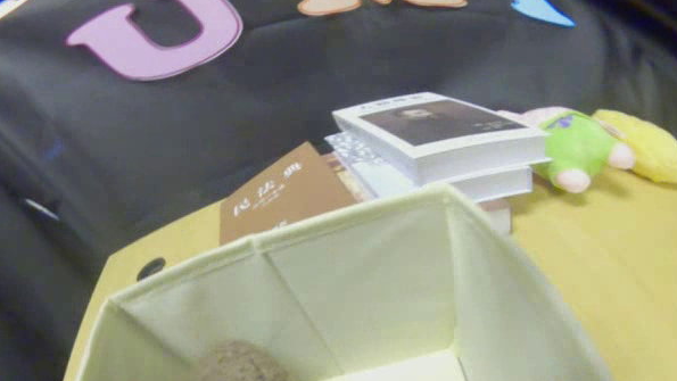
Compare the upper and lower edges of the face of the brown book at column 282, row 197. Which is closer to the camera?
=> Lower
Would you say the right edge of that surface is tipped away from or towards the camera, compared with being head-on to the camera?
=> Towards
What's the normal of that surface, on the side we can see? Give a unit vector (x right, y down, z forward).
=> [-0.56, -0.68, -0.48]
